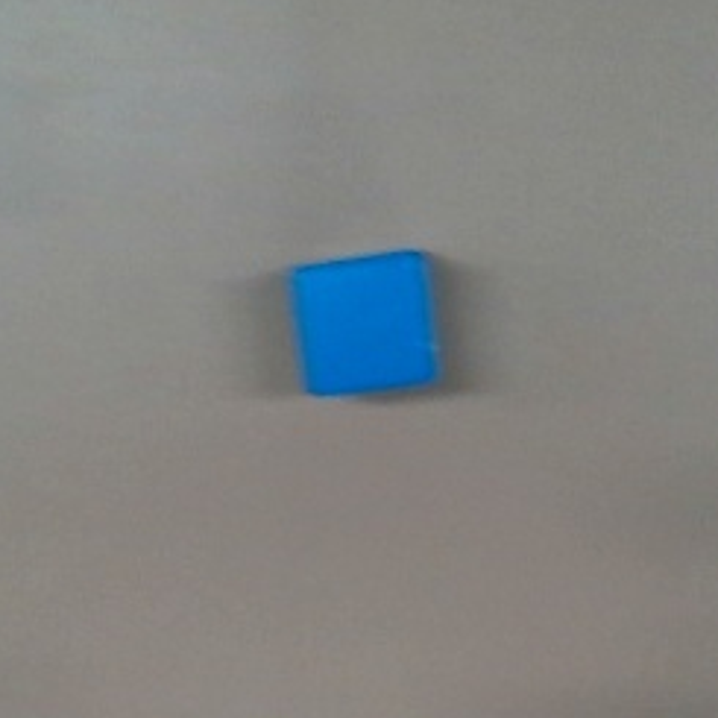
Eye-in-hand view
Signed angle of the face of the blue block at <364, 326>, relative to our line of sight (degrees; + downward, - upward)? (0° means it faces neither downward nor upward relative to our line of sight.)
5

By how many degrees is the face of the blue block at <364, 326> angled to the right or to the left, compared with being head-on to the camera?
4° left

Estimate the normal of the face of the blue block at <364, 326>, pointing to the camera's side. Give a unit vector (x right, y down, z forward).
[-0.08, 0.12, -0.99]

